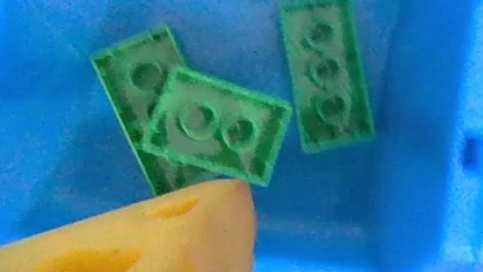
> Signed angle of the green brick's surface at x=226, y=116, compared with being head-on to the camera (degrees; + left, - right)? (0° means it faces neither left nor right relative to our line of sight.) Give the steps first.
Normal (right, down, forward): [0.11, 0.02, -0.99]
Result: -5
